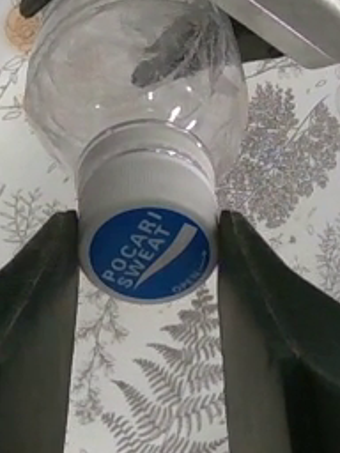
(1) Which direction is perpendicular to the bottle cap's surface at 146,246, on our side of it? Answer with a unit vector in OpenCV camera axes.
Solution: (0.10, 0.56, -0.82)
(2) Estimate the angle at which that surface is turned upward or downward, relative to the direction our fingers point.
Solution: upward by 23 degrees
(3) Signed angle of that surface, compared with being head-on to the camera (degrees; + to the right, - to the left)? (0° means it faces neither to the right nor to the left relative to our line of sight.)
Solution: 5
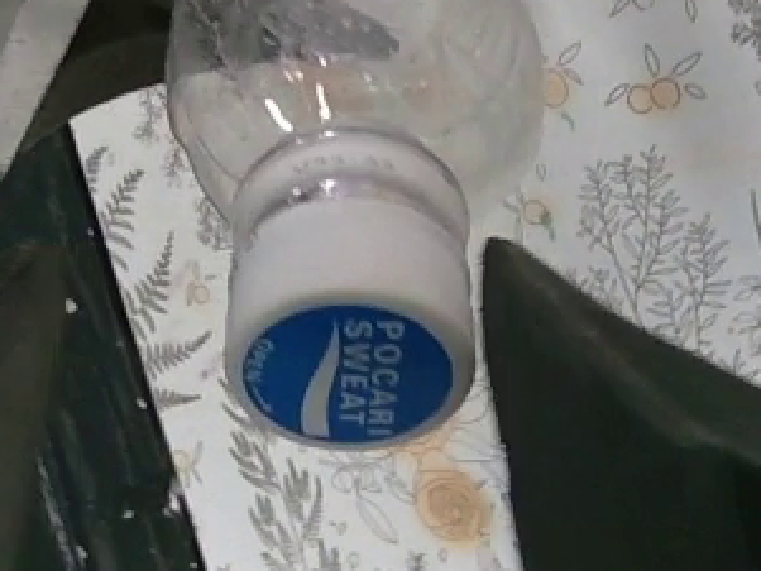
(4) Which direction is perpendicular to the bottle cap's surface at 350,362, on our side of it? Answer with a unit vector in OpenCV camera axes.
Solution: (-0.04, 0.62, -0.78)
